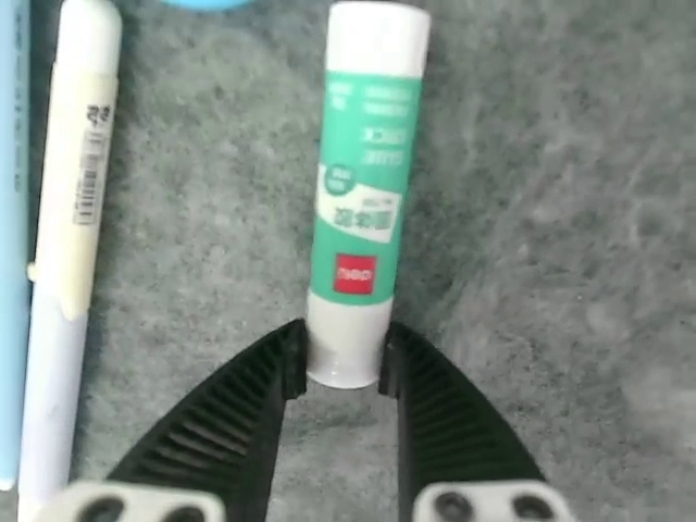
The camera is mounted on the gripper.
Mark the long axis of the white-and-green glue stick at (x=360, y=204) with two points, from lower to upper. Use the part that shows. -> (x=340, y=388) and (x=381, y=1)
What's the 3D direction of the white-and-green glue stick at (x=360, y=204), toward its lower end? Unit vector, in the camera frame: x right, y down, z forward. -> x=-0.09, y=0.93, z=0.35
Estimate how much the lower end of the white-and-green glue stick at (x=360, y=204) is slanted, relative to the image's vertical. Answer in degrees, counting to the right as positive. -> -6
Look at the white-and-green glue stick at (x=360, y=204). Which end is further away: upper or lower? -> Lower.
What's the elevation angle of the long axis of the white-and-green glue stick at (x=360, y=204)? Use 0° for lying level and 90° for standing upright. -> 3 deg.
